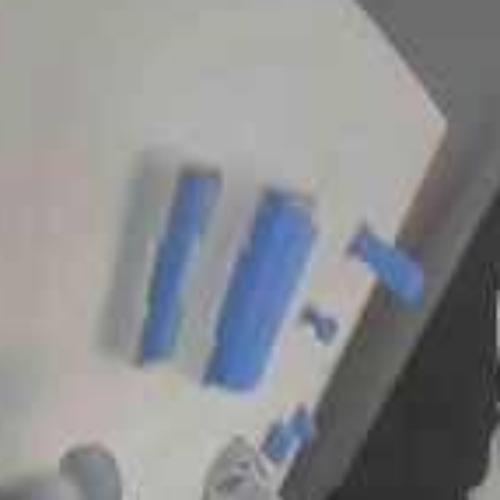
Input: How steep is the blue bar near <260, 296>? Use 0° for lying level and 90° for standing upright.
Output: 0°.
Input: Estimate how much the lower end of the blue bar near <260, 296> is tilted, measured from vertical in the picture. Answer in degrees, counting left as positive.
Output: 20
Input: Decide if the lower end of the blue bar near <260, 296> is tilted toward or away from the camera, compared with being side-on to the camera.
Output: Away.
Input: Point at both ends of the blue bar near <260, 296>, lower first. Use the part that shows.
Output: <228, 387> and <295, 203>
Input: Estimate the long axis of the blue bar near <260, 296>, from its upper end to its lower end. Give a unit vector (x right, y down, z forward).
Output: [-0.37, 0.89, 0.27]
